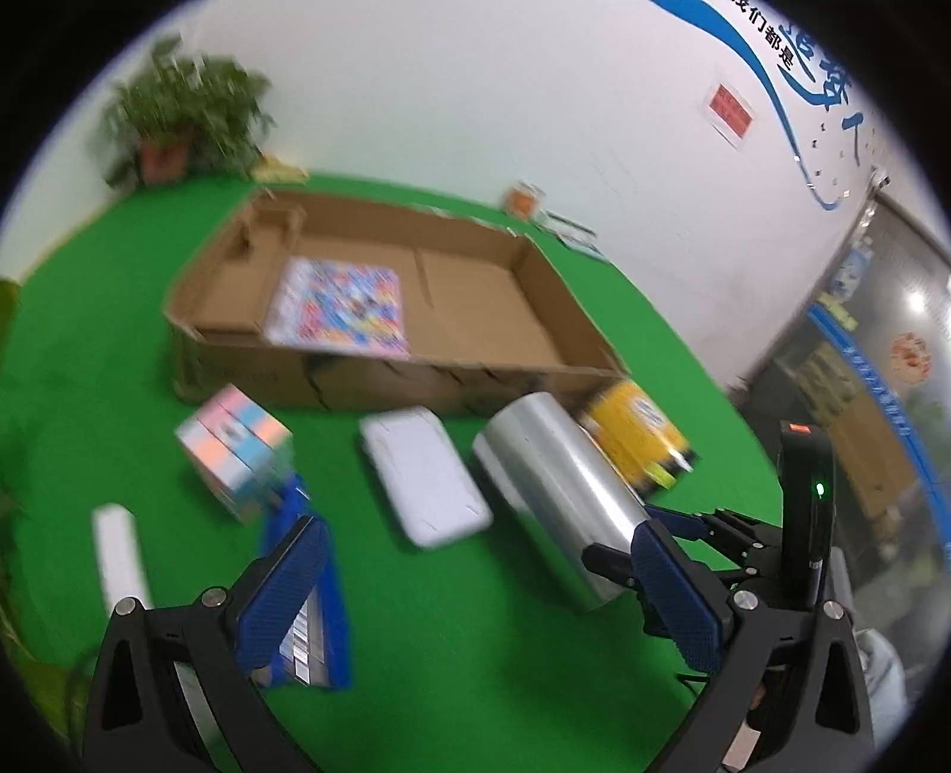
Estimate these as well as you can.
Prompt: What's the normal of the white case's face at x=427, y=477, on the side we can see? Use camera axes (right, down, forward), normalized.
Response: [0.33, -0.65, -0.68]

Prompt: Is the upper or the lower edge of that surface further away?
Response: The upper edge.

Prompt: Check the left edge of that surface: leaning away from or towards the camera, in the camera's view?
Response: Towards.

